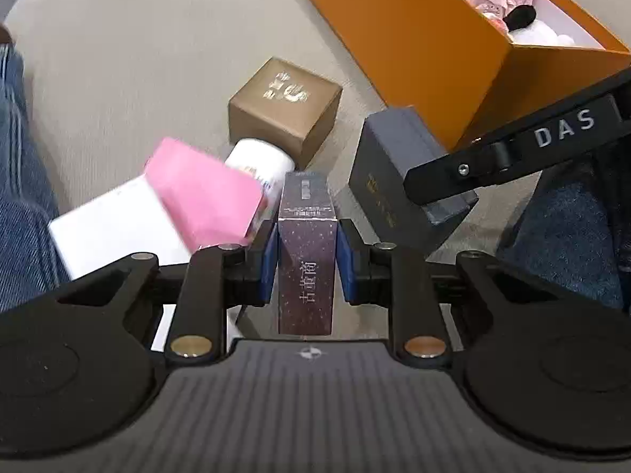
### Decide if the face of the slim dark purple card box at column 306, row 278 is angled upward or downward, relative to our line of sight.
Down

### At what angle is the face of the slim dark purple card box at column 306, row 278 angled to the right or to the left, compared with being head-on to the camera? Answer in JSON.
{"direction": "none", "degrees": 0}

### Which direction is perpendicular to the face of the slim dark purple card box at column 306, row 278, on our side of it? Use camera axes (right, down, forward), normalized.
[0.02, 0.39, -0.92]

